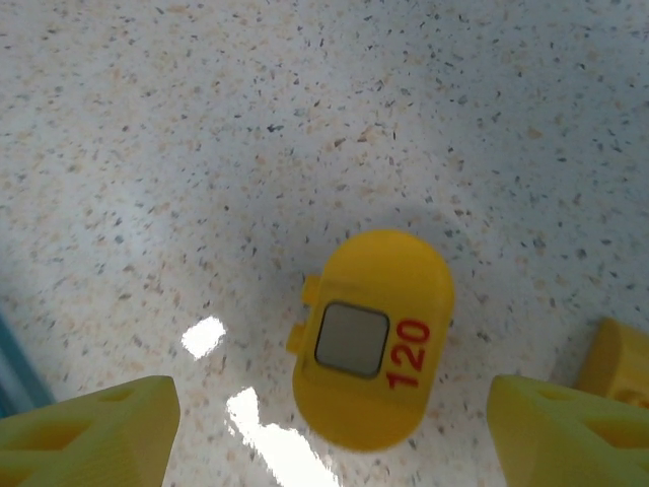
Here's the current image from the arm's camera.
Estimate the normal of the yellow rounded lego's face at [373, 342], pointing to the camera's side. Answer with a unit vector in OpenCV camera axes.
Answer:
[-0.15, -0.11, -0.98]
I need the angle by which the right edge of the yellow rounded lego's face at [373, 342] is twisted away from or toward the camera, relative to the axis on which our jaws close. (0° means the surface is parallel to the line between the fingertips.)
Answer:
8° toward the camera.
